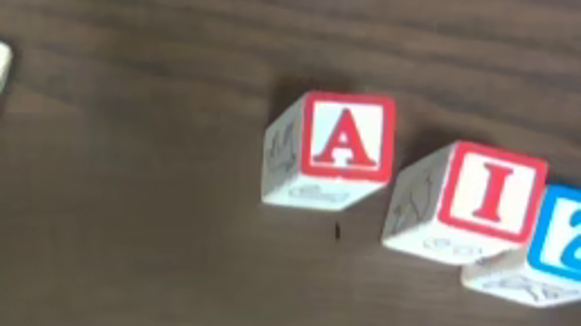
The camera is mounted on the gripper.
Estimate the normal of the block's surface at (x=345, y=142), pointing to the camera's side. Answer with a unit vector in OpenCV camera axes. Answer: (0.40, -0.30, -0.86)
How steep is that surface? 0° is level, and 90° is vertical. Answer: 1 deg
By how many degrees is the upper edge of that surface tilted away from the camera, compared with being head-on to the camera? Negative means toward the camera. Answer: 21
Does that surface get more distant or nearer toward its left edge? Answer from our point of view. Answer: Nearer
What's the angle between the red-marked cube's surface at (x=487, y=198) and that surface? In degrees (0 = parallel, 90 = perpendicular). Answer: 1 deg
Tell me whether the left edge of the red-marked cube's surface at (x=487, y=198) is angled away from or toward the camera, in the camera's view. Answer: Toward
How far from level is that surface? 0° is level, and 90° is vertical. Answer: 1 deg
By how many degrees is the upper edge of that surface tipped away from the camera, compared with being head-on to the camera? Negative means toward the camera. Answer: 17
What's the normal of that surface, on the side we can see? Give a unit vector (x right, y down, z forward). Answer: (0.42, -0.30, -0.85)
